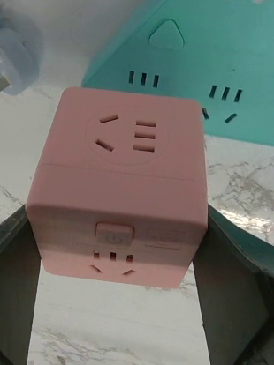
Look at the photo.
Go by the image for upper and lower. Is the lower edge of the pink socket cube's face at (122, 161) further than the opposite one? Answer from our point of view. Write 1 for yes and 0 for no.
0

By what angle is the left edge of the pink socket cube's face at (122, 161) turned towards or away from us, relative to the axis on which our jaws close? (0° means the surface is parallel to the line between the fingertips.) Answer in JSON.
{"direction": "towards", "degrees": 2}

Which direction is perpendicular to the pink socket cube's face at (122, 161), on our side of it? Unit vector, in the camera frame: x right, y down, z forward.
[0.07, -0.55, -0.83]

